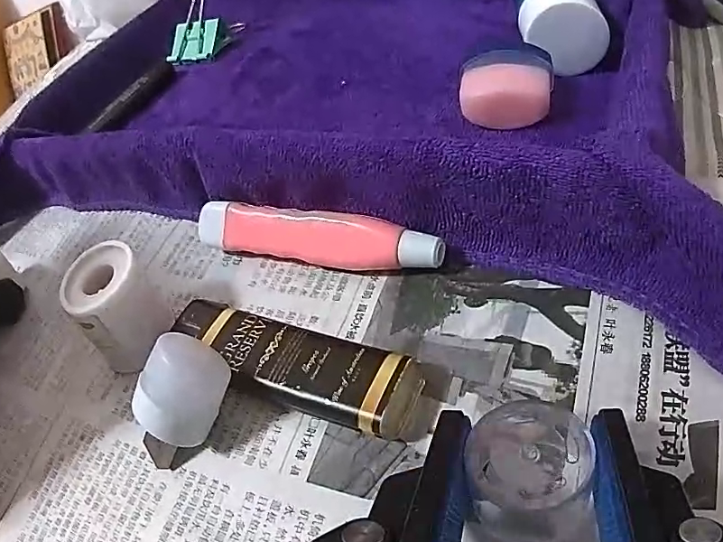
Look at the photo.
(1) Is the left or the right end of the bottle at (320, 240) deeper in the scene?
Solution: Left.
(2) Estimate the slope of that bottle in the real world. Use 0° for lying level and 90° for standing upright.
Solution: 2°.
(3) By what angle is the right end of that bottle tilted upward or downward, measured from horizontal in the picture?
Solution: Down by 8°.
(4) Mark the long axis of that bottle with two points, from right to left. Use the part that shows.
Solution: (444, 256) and (198, 224)
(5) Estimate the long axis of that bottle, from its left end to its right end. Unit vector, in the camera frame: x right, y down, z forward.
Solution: [0.90, 0.14, -0.42]
